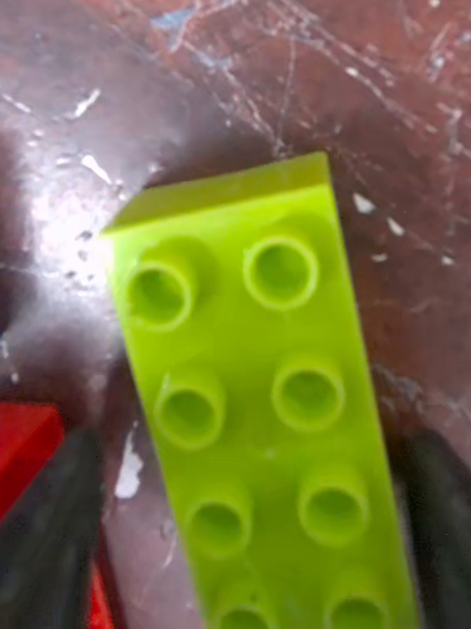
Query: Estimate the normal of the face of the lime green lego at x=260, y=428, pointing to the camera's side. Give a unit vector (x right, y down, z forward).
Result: [-0.09, 0.45, -0.89]
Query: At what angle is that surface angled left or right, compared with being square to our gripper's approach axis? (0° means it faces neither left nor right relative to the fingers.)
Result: 5° left
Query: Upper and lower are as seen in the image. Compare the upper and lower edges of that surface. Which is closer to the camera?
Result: upper
